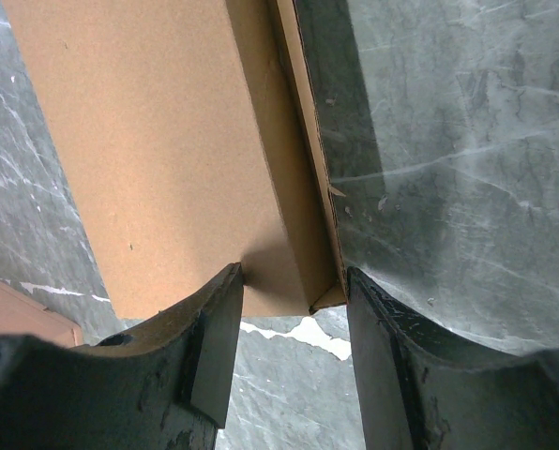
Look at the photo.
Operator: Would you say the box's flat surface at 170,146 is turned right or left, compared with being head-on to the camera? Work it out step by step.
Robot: Normal (right, down, forward): [-0.51, 0.27, -0.82]
Result: Left
